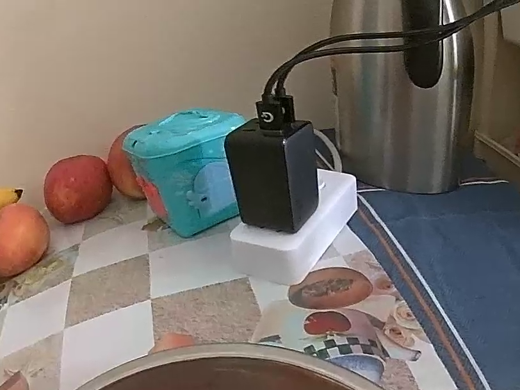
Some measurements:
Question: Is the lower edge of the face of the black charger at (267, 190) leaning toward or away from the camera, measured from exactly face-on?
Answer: Away from the camera.

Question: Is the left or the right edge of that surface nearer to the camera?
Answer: The right edge.

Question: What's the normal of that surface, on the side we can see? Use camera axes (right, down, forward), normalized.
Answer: [-0.42, 0.49, -0.76]

